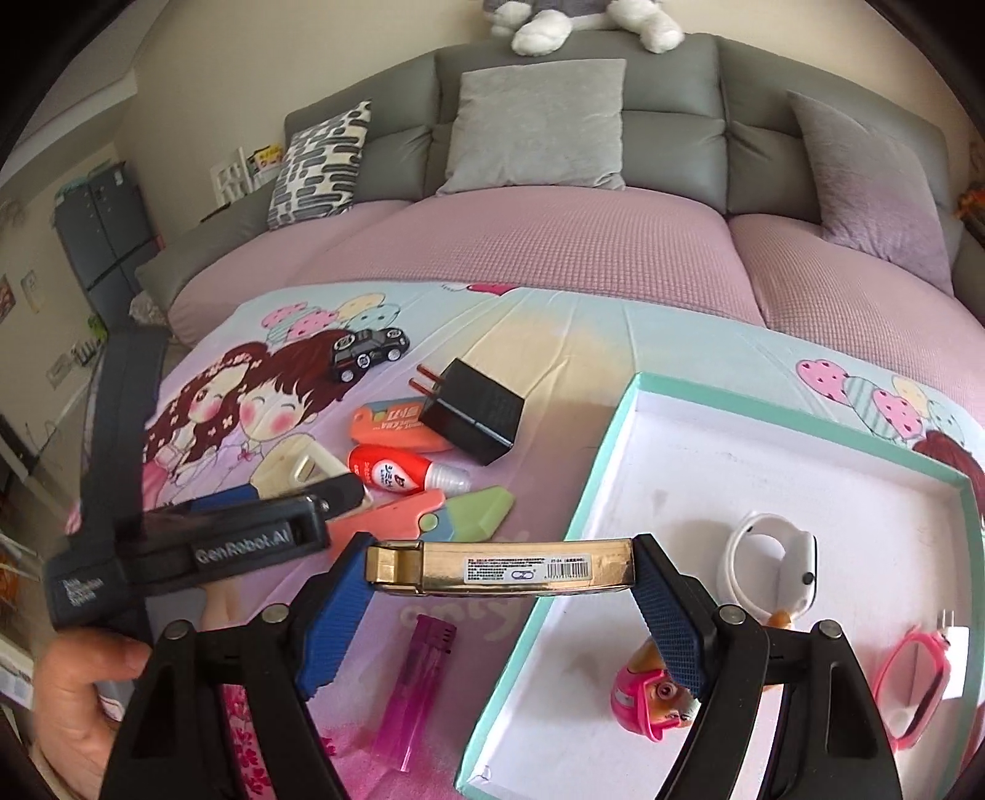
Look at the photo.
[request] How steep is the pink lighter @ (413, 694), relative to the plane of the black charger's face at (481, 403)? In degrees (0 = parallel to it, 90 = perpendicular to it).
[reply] 0°
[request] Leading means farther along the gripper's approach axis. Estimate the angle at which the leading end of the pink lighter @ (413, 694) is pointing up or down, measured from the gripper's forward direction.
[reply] up by 37°
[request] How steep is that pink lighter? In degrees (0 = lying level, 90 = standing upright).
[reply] 0°
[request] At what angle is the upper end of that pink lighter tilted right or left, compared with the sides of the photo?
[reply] right by 19°
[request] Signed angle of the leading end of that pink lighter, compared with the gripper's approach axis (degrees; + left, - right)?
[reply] -18
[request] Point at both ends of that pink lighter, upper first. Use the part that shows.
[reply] (438, 619) and (388, 766)
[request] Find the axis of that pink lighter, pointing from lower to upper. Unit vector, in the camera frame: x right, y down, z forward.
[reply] x=0.27, y=-0.70, z=0.66
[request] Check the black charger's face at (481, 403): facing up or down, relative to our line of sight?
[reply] up
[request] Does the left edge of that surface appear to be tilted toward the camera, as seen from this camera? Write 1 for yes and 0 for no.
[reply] 1
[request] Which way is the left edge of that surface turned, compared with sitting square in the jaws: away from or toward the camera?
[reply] toward the camera
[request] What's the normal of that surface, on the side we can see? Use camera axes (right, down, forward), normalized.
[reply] x=0.48, y=-0.49, z=-0.72
